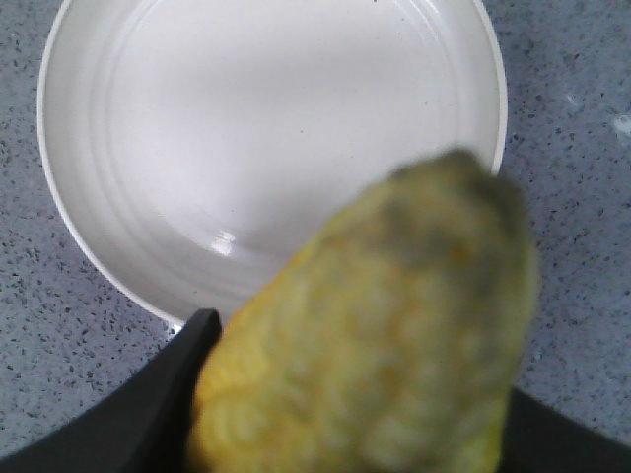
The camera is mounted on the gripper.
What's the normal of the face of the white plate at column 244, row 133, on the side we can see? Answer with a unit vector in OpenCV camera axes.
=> x=0.01, y=0.06, z=-1.00
